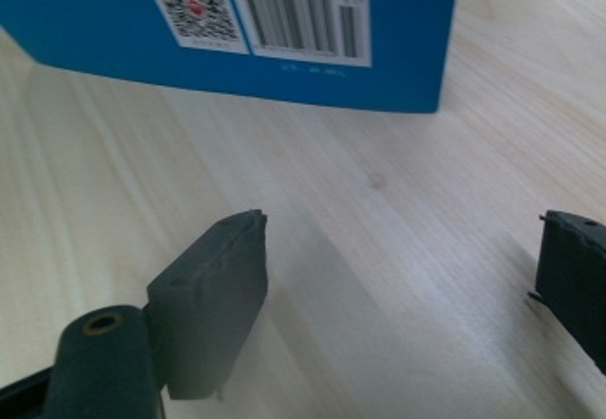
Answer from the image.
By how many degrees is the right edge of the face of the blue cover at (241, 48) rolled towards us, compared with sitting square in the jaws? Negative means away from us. 12
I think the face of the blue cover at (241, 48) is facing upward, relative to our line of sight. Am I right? No.
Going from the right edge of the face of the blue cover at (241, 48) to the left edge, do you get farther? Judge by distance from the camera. Yes.
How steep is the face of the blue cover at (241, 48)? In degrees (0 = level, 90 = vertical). 89°.
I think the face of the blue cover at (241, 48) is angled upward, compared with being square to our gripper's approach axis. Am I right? No.
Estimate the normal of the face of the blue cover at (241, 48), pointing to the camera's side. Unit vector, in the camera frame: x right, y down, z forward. [-0.29, 0.86, -0.42]
